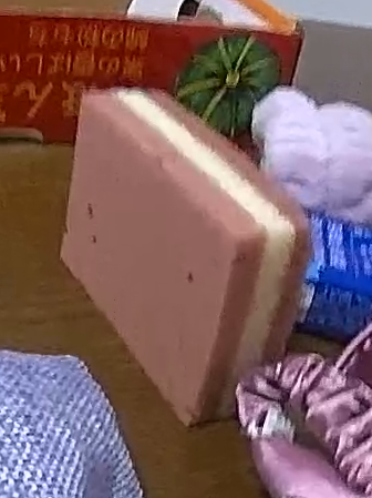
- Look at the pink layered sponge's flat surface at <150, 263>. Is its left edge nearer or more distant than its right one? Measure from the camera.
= More distant
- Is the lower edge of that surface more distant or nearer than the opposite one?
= More distant
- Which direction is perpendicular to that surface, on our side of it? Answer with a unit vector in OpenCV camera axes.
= (-0.82, 0.11, -0.56)
